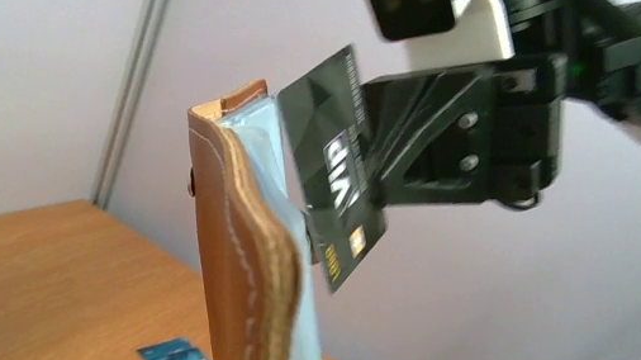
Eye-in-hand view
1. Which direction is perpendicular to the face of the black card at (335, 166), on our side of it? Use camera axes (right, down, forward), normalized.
[0.81, 0.02, -0.59]
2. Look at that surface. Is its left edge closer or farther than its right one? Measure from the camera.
Closer.
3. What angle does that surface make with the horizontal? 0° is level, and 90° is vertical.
63°.
